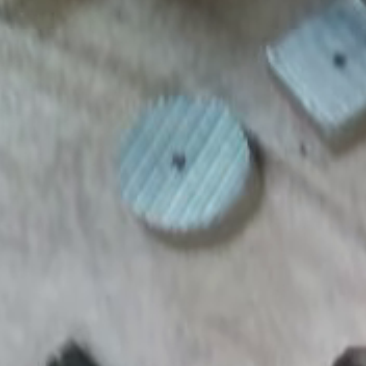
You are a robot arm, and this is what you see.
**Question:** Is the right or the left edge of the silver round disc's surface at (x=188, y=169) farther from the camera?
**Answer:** left

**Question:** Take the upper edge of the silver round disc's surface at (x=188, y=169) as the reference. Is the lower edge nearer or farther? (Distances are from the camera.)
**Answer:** nearer

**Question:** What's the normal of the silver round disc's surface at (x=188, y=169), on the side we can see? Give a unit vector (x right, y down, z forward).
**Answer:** [-0.24, -0.32, -0.92]

